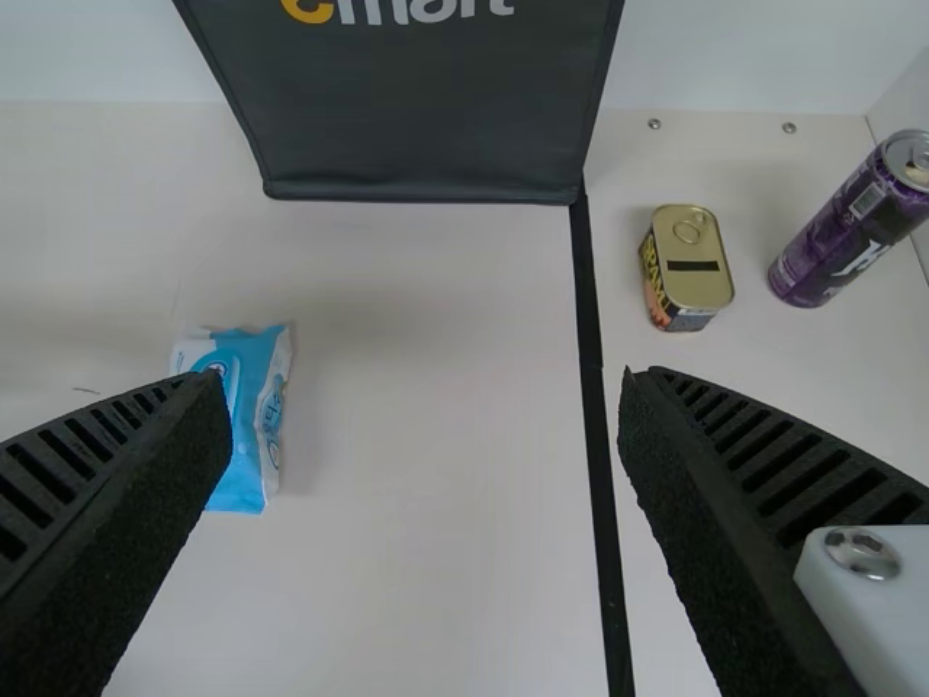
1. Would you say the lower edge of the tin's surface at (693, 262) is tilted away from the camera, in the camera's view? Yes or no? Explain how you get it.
Normal (right, down, forward): (-0.03, -0.44, -0.90)
Result: No
